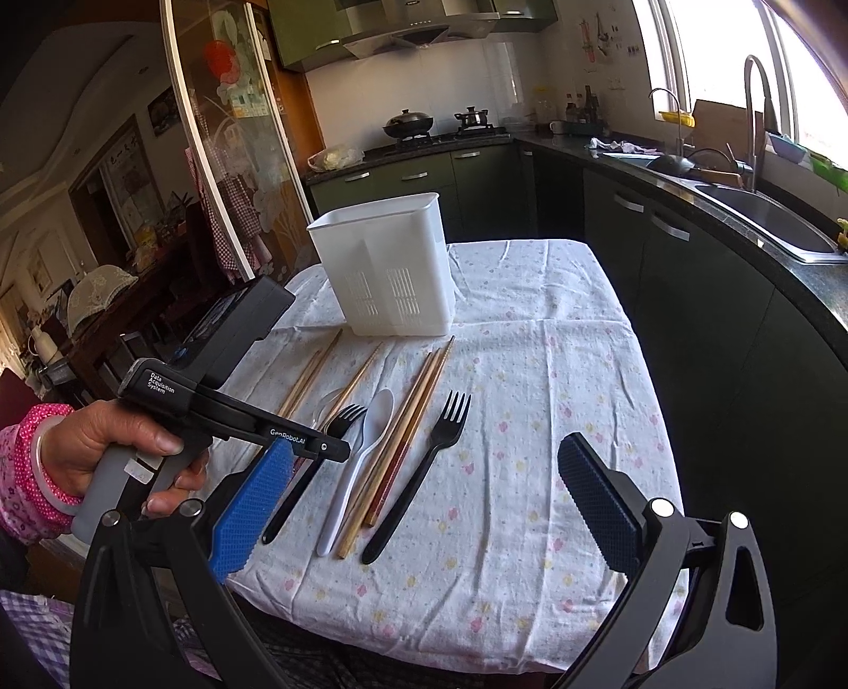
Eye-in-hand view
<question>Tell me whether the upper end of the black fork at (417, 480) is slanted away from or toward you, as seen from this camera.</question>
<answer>Away.</answer>
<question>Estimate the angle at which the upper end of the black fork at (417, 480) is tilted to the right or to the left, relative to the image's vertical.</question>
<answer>32° right.</answer>
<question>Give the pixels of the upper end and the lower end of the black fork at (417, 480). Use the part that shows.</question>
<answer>(467, 393) and (363, 563)</answer>
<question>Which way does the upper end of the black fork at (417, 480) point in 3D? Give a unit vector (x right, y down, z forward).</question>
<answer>x=0.48, y=-0.65, z=0.59</answer>
